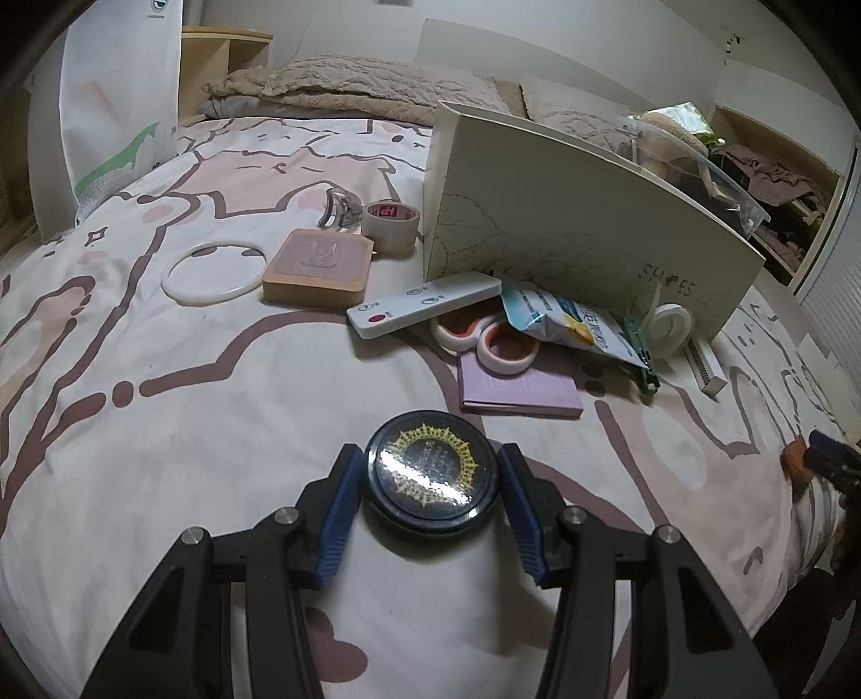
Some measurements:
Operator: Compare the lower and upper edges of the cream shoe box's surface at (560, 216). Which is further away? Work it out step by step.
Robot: Normal (right, down, forward): x=0.01, y=0.70, z=-0.71
Result: the lower edge
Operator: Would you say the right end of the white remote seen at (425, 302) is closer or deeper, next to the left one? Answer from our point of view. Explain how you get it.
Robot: Ends: right (499, 277); left (351, 329)
Axis, left to right (right, down, forward): x=0.88, y=-0.35, z=0.31
Result: deeper
